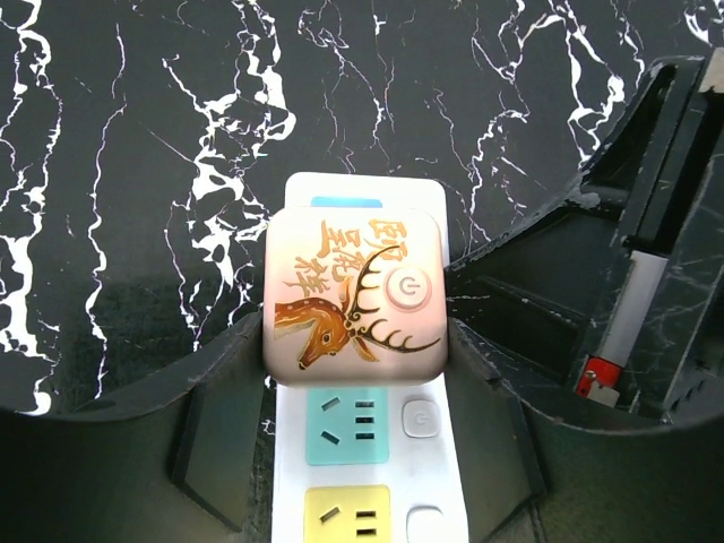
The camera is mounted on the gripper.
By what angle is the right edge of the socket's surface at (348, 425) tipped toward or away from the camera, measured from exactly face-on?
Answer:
6° away.
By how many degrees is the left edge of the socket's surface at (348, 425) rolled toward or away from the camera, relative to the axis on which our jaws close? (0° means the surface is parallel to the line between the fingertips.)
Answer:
8° toward.
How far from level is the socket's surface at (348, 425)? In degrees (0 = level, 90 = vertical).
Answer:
6°.
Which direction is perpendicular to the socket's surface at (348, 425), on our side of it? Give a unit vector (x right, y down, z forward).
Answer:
x=0.14, y=-0.21, z=-0.97
